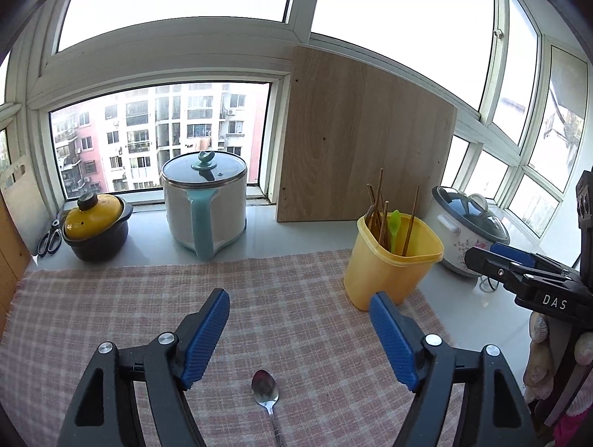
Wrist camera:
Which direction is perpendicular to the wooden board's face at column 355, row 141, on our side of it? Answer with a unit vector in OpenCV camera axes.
(0.29, 0.46, -0.84)
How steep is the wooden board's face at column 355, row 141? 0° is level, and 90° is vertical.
81°
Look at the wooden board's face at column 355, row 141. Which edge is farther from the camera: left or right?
right
